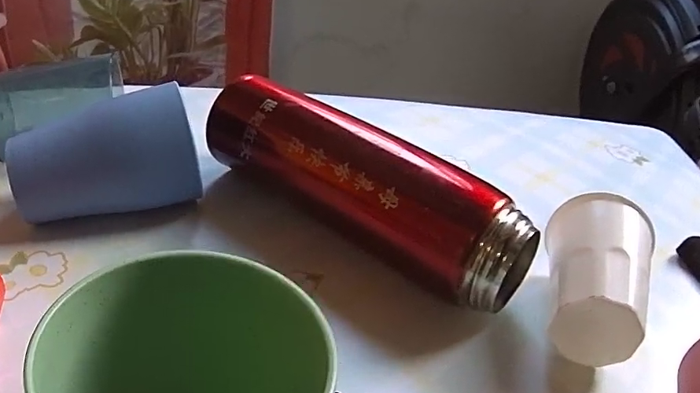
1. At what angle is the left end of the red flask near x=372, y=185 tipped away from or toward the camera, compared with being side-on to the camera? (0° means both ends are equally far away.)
Away from the camera by 29 deg.
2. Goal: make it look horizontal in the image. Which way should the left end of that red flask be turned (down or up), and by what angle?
Turn it down by 31 deg.
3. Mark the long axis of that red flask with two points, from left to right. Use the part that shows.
x=216, y=96 and x=522, y=283
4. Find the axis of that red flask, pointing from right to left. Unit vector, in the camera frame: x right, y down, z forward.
[-0.75, -0.47, 0.47]
